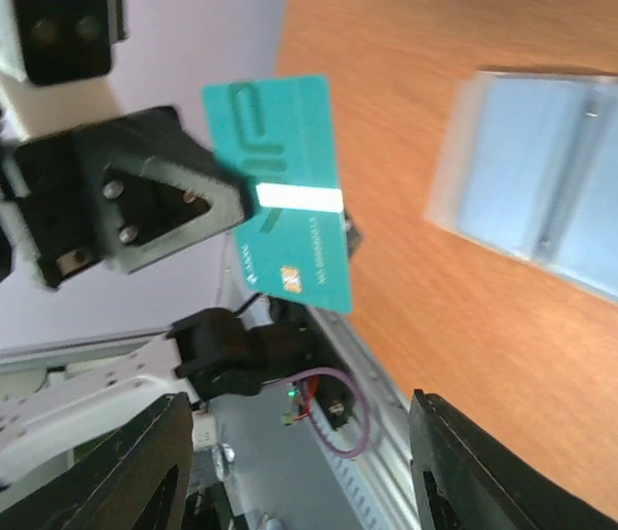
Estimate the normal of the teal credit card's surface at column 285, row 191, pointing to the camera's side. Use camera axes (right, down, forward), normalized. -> [-0.58, 0.40, -0.71]
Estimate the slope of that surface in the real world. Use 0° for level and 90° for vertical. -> 29°.
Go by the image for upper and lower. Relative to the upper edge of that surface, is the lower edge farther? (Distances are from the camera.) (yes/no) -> Yes.
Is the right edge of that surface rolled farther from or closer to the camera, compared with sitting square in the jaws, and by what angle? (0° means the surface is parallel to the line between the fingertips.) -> 36° closer.
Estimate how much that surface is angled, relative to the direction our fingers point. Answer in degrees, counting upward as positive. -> -4
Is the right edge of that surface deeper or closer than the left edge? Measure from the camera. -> Closer.
